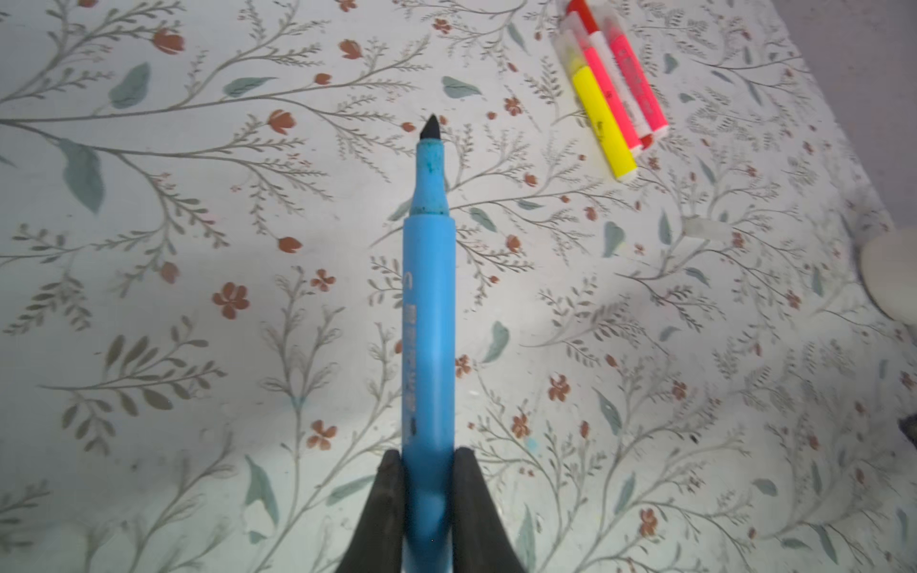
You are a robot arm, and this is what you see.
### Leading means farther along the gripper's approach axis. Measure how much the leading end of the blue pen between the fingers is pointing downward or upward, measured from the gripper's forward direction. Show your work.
Ends: upper x=430, y=115; lower x=428, y=572
Axis, lower to upper (right, down, forward): (0.00, -1.00, 0.05)
Fingers: (-0.08, -0.46, 0.89)
Result: 60° up

